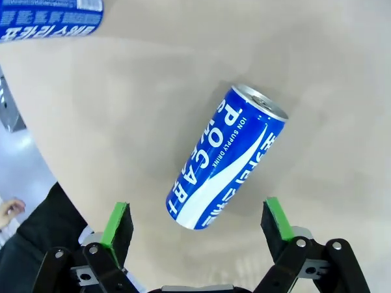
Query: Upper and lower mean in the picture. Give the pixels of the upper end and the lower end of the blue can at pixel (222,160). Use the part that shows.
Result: (263,95) and (179,224)
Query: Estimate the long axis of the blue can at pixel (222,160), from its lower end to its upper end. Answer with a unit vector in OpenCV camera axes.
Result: [0.44, -0.77, -0.46]
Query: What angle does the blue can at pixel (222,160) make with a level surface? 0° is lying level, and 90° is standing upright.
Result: 0 deg
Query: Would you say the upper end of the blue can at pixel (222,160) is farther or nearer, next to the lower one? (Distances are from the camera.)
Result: nearer
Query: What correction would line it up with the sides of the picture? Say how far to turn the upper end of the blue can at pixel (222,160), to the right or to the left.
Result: turn it to the left by 33 deg
